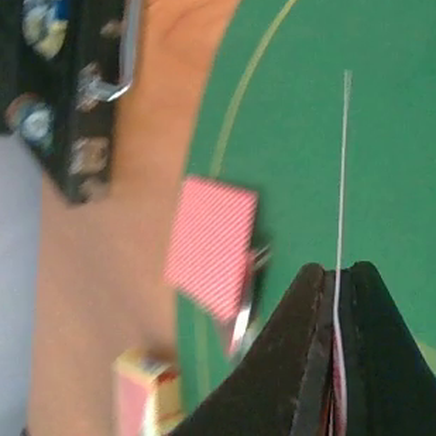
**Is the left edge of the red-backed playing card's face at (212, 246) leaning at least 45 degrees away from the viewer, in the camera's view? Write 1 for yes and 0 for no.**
1

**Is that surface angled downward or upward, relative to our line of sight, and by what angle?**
6 degrees up

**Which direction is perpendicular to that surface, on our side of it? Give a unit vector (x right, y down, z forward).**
x=-0.88, y=-0.08, z=-0.46

